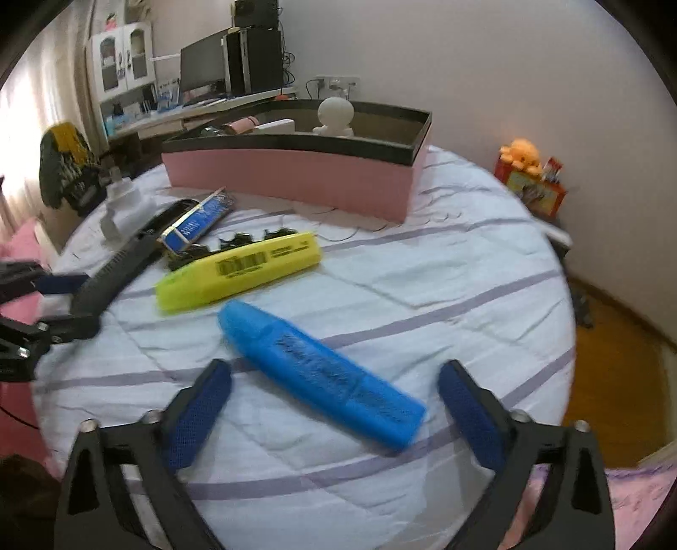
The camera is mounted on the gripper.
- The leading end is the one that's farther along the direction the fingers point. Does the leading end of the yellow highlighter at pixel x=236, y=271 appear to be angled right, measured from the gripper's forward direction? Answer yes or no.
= Yes
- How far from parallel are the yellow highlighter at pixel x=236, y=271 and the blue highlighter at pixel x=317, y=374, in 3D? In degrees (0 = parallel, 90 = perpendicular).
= 58 degrees
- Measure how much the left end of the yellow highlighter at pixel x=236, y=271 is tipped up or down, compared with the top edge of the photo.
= Down by 20 degrees
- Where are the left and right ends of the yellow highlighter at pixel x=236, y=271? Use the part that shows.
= x=157, y=301 and x=318, y=243
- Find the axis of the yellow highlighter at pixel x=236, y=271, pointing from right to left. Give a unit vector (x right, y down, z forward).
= (-0.91, 0.32, -0.27)
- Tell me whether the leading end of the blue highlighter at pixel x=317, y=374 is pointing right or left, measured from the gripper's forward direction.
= Left
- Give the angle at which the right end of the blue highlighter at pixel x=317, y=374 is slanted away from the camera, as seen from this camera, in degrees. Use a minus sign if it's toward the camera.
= -18
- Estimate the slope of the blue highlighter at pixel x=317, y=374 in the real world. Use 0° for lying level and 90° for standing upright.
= 2 degrees
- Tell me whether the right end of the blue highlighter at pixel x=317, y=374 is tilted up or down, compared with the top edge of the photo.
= Down
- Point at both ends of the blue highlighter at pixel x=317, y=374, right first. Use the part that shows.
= x=417, y=432 and x=222, y=307
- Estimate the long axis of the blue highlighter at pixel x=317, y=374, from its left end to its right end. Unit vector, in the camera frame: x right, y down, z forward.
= (0.84, 0.41, -0.36)
